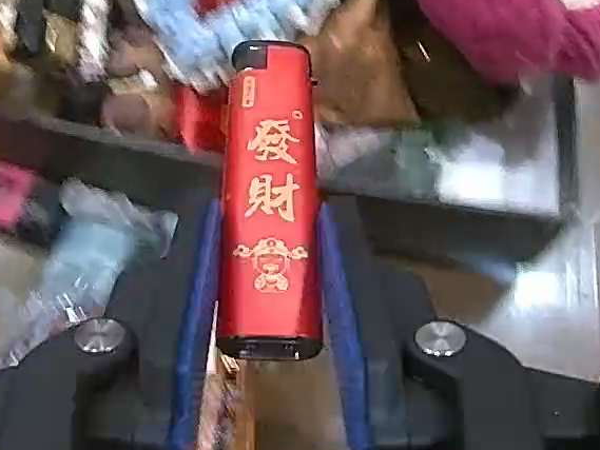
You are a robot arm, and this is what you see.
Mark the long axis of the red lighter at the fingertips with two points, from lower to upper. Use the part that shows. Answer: (272,359) and (266,41)
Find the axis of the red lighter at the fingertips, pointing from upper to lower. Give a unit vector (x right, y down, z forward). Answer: [0.04, 0.91, -0.41]
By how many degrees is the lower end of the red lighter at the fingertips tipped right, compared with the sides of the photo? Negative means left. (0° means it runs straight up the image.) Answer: 1
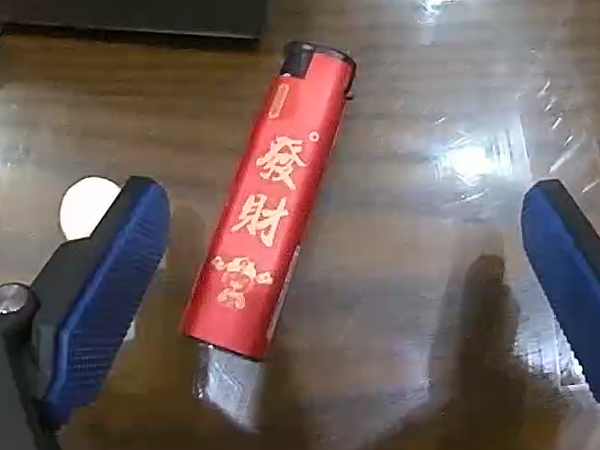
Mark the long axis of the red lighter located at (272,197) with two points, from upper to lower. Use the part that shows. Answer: (326,45) and (220,348)
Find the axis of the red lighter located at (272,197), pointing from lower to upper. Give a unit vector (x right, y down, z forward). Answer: [0.30, -0.92, 0.25]
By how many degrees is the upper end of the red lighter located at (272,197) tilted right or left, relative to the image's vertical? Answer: 19° right
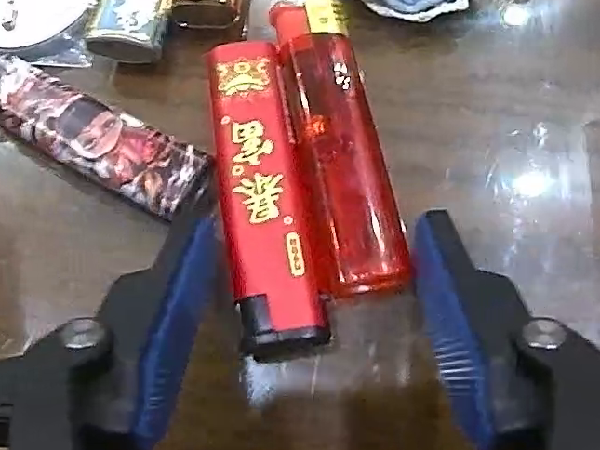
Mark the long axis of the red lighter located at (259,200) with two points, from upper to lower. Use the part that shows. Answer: (237,42) and (285,357)
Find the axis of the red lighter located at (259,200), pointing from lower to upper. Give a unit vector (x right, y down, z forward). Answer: [-0.17, -0.94, 0.30]
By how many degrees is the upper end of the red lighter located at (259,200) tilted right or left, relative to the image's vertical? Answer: 9° left
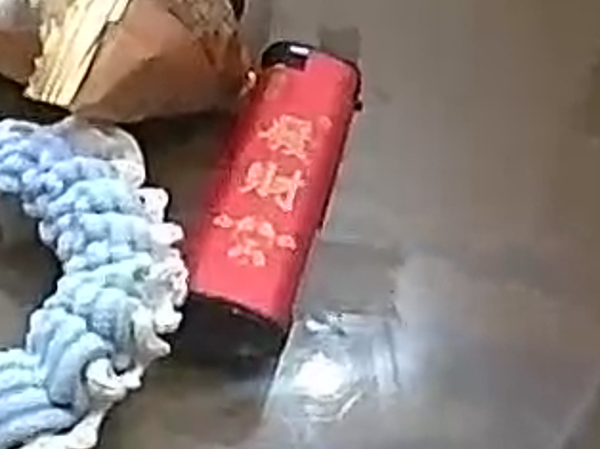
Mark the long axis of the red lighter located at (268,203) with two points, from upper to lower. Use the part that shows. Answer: (313,47) and (220,359)
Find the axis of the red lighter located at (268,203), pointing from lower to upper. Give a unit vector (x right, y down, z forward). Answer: [0.17, -0.62, 0.77]
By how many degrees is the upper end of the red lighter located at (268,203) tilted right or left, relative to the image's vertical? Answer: 17° right
